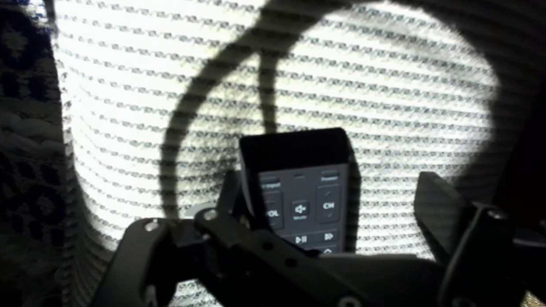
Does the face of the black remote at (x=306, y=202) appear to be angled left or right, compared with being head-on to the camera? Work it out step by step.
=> Normal (right, down, forward): (0.16, 0.32, -0.93)
Result: right
